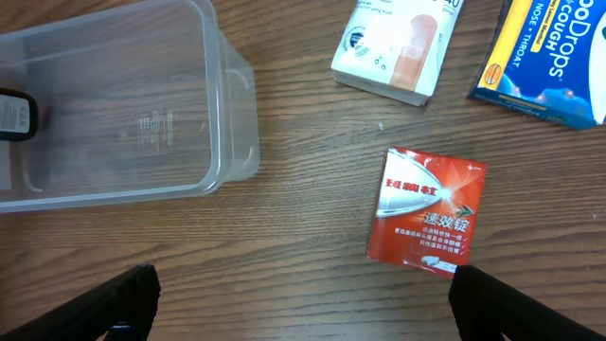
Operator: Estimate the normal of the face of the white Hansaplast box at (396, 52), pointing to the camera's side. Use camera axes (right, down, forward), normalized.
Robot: [-0.25, 0.06, -0.97]
